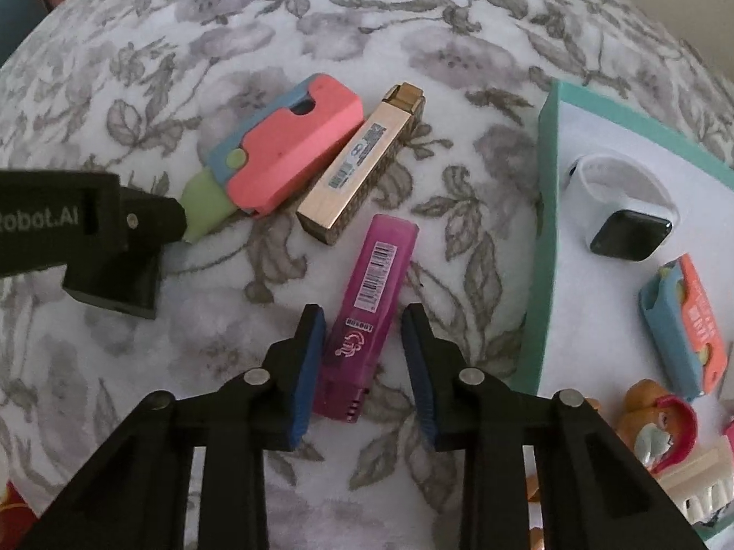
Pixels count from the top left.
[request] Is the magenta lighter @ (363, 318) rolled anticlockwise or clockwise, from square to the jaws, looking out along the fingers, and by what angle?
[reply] 22° clockwise
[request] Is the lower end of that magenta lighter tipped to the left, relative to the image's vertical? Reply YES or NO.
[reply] YES
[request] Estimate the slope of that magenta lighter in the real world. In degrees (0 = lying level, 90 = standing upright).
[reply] 1°
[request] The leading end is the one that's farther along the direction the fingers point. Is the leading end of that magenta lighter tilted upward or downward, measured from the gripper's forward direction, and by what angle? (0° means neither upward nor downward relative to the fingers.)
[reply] 55° up
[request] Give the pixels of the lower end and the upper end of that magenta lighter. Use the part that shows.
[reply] (329, 418) and (396, 217)
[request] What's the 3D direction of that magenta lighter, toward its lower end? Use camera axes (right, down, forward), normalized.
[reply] (-0.30, 0.93, -0.21)
